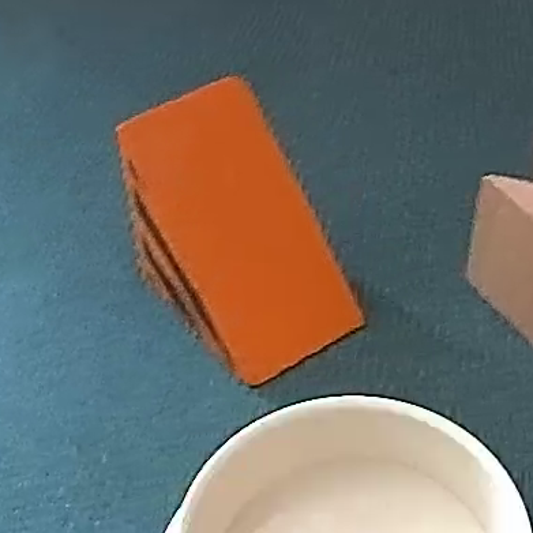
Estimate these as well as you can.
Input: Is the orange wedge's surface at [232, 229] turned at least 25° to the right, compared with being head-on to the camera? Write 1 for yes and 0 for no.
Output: 0
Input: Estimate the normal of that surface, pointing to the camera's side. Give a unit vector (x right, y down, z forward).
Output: (0.30, -0.09, -0.95)
